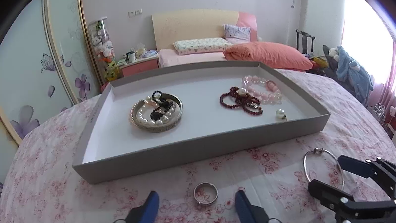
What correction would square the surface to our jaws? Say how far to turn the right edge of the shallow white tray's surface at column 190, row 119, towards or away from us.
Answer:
Turn it 3 deg away from us
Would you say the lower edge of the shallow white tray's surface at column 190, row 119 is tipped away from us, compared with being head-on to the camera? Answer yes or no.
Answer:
No
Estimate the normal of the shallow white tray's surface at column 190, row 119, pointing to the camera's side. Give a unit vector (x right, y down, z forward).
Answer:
[-0.04, -0.80, -0.59]
